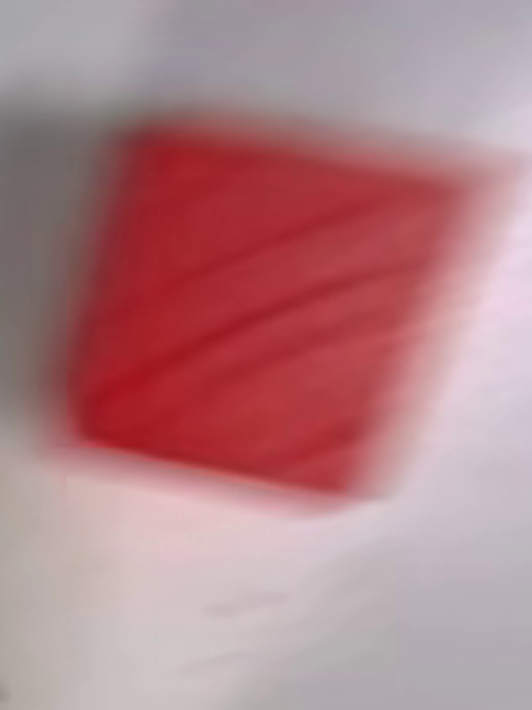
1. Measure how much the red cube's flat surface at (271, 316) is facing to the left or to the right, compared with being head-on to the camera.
right by 10°
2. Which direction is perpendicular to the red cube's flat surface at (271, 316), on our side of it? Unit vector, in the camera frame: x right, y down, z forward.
[0.17, 0.09, -0.98]
